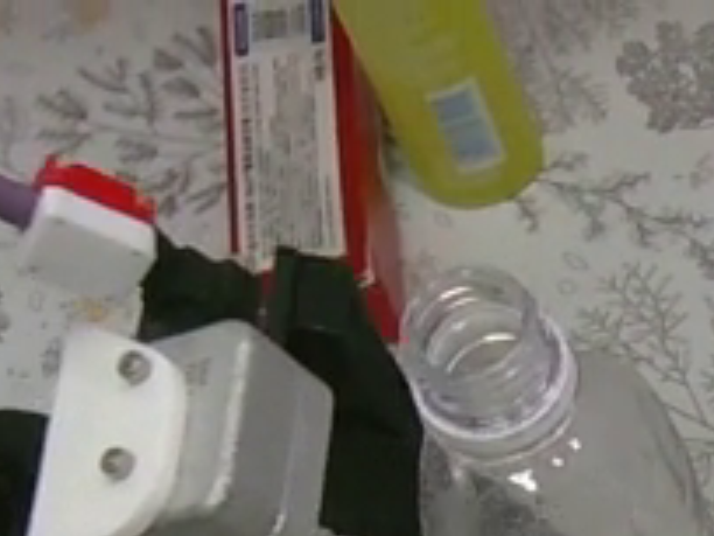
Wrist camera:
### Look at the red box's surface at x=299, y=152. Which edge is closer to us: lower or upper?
Lower

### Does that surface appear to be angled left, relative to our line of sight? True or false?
True

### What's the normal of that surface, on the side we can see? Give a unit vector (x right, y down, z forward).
x=-0.35, y=-0.59, z=-0.73

